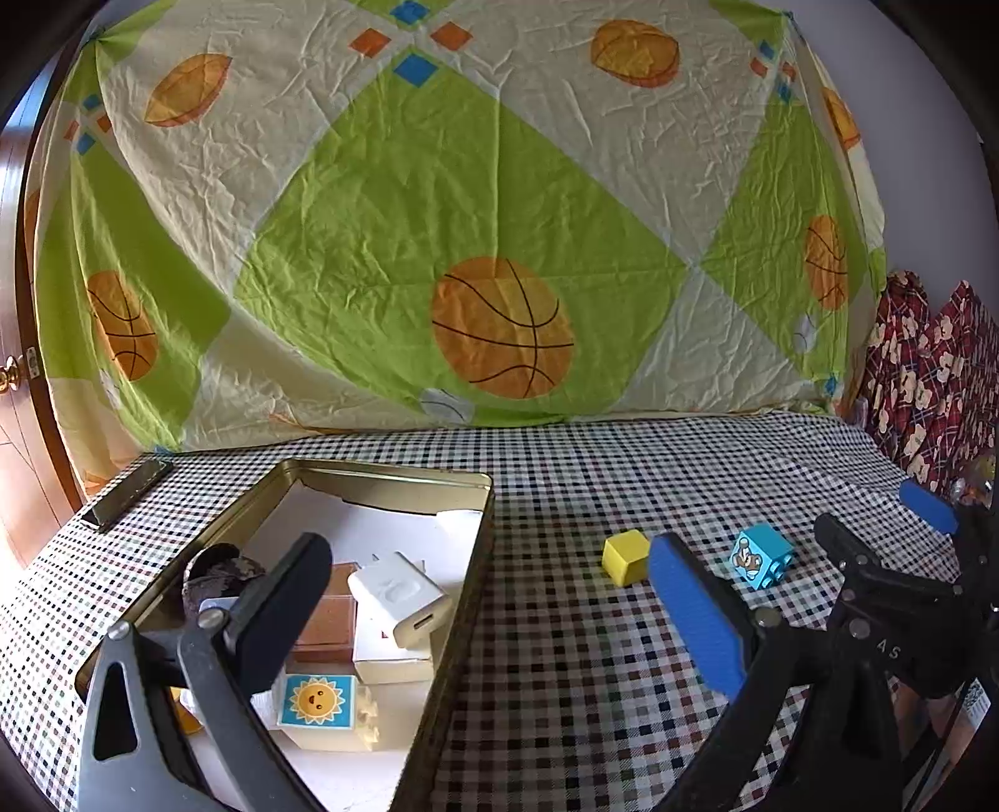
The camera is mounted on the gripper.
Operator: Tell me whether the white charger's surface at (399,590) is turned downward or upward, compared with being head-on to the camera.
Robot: Upward.
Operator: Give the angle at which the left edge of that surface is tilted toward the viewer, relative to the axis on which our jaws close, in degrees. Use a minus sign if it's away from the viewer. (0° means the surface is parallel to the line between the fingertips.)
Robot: -3
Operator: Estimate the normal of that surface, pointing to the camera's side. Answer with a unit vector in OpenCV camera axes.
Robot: x=-0.03, y=-0.93, z=-0.36
